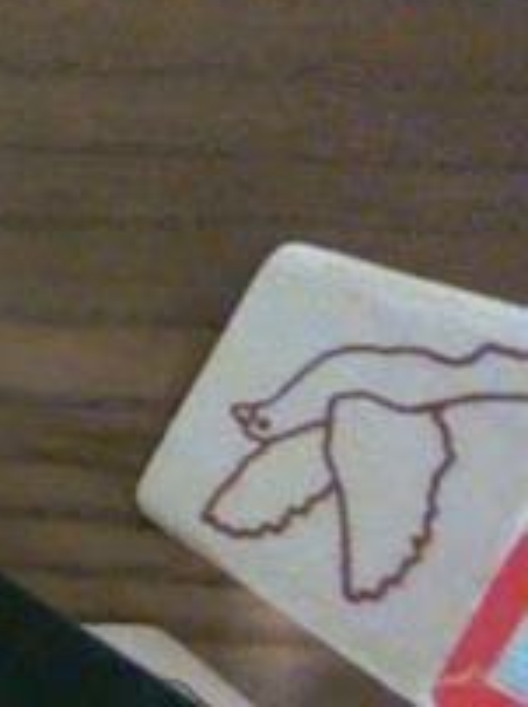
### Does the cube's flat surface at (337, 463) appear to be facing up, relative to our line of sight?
yes

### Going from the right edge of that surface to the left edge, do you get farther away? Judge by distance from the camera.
yes

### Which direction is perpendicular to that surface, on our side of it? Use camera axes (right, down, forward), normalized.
(-0.64, -0.35, -0.69)

